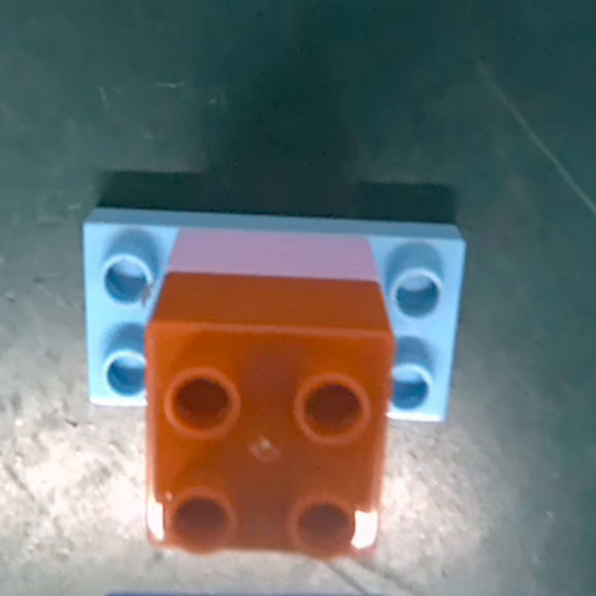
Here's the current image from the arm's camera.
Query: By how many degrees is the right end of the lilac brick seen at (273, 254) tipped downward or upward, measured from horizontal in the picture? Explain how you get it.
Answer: Ends: right (381, 260); left (166, 249)
Result: 3° down
